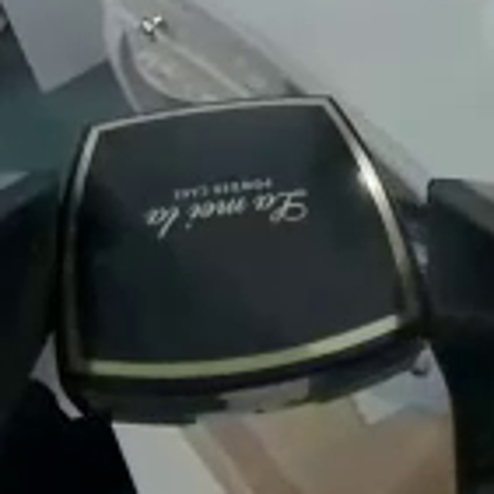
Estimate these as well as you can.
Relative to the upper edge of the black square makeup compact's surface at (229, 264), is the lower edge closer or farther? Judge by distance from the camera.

Closer

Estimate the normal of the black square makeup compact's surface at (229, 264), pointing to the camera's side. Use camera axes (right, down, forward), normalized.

(-0.07, -0.39, -0.92)

